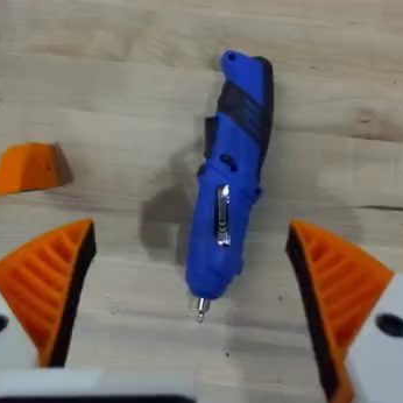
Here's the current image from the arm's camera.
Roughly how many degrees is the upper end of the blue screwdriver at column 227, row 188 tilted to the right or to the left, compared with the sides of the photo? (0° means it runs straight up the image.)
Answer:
right by 11 degrees
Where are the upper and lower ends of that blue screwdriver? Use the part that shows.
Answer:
column 254, row 54 and column 202, row 318
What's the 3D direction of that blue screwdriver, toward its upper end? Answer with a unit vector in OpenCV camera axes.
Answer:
x=0.19, y=-0.98, z=-0.02
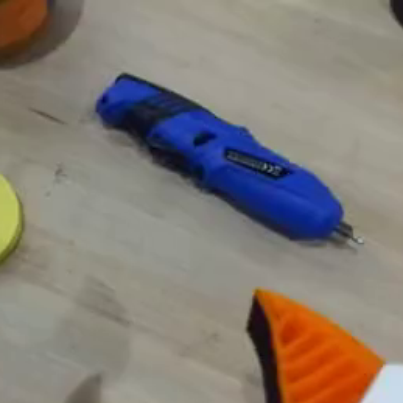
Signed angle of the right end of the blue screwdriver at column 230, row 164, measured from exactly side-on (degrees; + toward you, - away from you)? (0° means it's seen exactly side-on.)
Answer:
6
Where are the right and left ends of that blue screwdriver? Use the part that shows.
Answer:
column 361, row 244 and column 105, row 88
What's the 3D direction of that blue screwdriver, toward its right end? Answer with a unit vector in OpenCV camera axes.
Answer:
x=0.84, y=0.54, z=-0.11
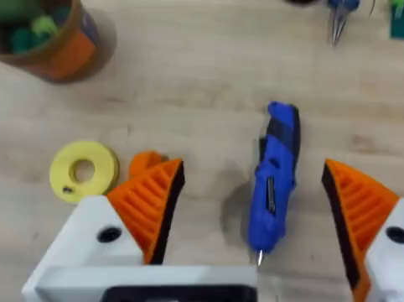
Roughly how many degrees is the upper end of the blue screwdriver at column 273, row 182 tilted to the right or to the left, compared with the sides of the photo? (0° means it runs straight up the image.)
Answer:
right by 11 degrees
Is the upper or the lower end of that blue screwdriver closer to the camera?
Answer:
lower
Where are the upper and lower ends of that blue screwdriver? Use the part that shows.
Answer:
column 288, row 103 and column 257, row 265
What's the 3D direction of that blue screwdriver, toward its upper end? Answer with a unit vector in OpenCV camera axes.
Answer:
x=0.24, y=-0.95, z=0.22
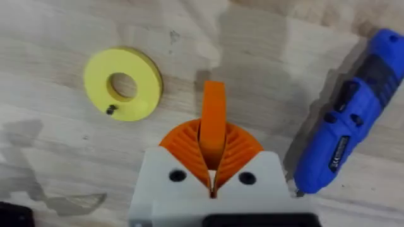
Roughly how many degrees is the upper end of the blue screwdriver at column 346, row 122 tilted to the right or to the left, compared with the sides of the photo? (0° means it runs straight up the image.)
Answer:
right by 32 degrees
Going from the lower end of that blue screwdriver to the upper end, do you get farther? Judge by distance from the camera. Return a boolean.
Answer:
false
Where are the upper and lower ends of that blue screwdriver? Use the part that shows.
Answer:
column 403, row 32 and column 299, row 197
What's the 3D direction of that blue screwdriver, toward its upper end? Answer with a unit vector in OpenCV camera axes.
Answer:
x=0.29, y=-0.87, z=-0.41
